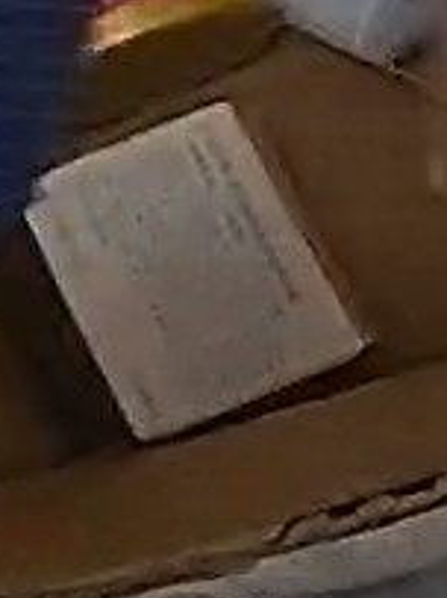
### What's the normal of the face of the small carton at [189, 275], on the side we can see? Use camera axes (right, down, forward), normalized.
x=-0.13, y=0.03, z=-0.99

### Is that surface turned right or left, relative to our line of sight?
left

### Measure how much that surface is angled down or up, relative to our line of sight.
down by 1 degree

